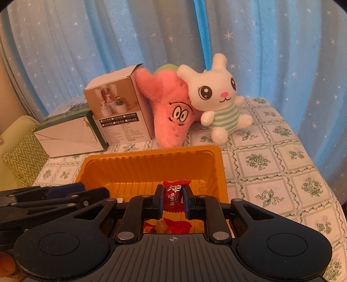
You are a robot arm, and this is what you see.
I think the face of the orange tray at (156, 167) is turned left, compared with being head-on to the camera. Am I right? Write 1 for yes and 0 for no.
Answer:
1
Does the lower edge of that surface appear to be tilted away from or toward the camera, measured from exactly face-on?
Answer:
away
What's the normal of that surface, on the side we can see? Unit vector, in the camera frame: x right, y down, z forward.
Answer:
[-0.12, 0.52, -0.84]
